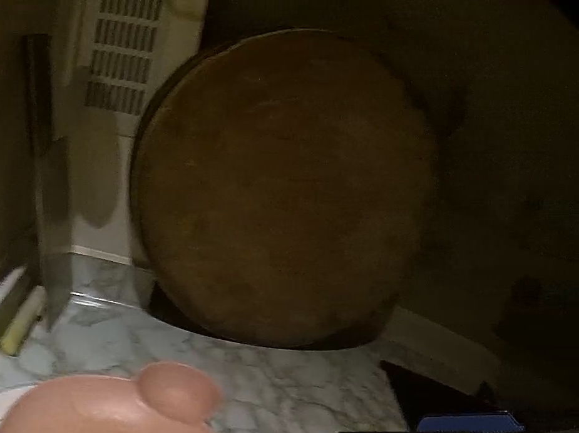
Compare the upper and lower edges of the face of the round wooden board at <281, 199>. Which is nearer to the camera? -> the upper edge
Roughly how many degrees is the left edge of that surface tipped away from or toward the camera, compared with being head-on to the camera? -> 25 degrees toward the camera
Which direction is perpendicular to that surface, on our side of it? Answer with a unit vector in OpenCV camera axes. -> x=0.40, y=0.39, z=-0.83
